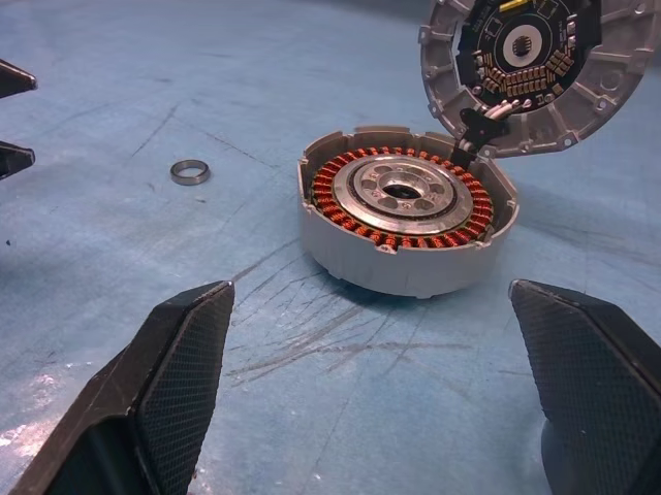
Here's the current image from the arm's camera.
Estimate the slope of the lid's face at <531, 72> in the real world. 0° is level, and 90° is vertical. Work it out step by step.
Normal (right, down, forward): x=-0.59, y=0.37, z=-0.72
Up: x=0.04, y=-0.72, z=-0.69
Result: 79°
